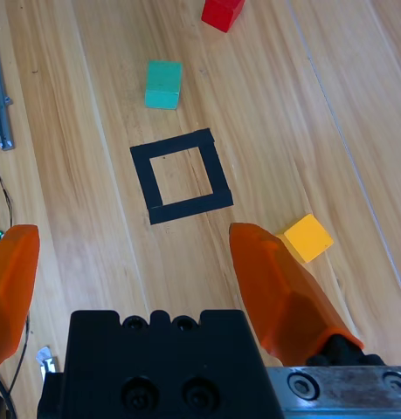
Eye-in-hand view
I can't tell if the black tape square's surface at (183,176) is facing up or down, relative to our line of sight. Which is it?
Up

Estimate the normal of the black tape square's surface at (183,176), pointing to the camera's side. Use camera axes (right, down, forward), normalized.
[0.17, -0.21, -0.96]

